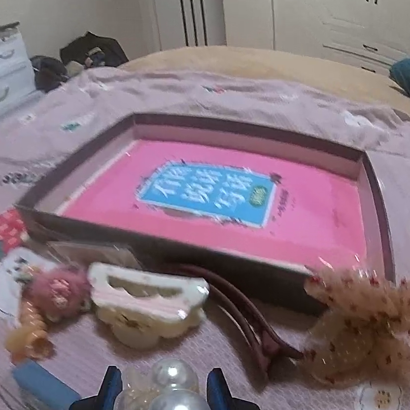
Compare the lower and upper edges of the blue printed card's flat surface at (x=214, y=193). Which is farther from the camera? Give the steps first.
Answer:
Normal (right, down, forward): (-0.02, -0.79, -0.62)
Result: the upper edge
